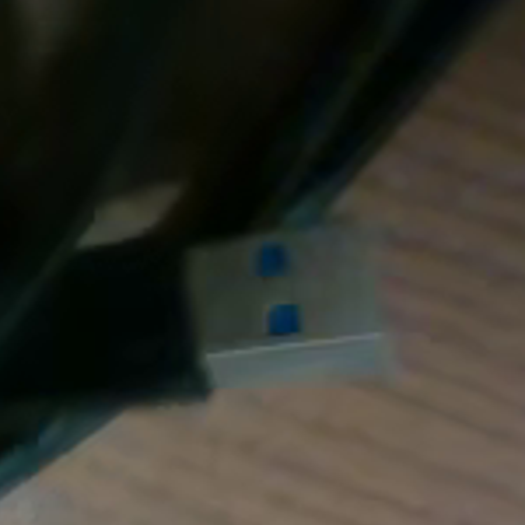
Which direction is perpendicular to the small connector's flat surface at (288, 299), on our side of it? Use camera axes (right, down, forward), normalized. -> (0.16, -0.41, -0.90)
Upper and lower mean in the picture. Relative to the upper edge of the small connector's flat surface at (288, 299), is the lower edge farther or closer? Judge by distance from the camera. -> Closer.
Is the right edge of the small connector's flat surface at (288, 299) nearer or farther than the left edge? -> Farther.
